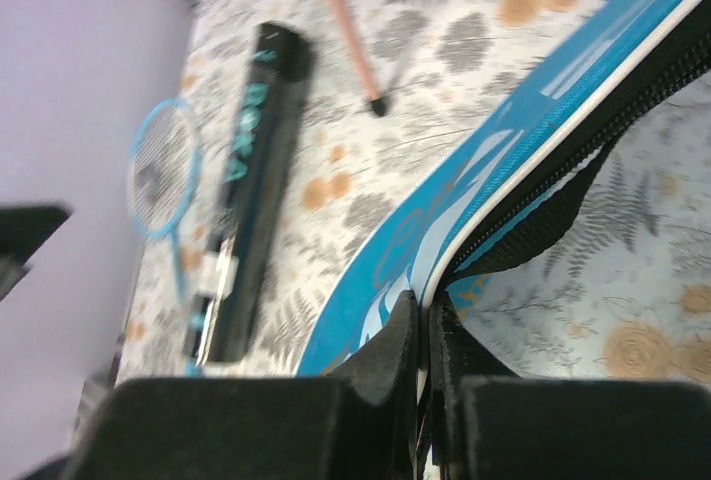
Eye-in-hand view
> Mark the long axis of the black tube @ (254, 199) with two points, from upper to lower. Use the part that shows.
(289, 29) and (221, 366)
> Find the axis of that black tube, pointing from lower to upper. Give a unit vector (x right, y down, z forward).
(0.18, -0.98, 0.04)
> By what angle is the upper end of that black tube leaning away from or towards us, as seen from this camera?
Away from us by 6°
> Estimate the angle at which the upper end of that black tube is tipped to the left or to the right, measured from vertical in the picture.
To the right by 11°
